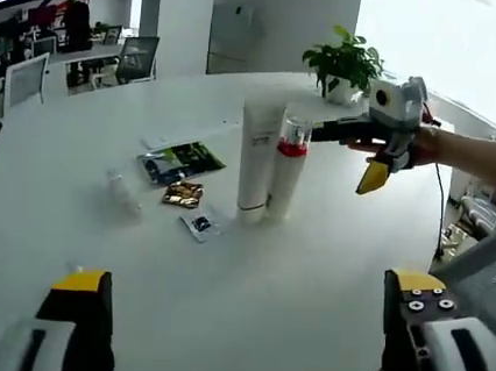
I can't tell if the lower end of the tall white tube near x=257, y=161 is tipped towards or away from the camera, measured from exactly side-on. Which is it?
away from the camera
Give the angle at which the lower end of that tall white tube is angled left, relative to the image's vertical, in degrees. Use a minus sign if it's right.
8
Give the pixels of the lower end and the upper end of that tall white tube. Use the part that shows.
x=249, y=223 and x=266, y=100
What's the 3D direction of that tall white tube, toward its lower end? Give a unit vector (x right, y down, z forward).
(-0.10, 0.81, 0.58)
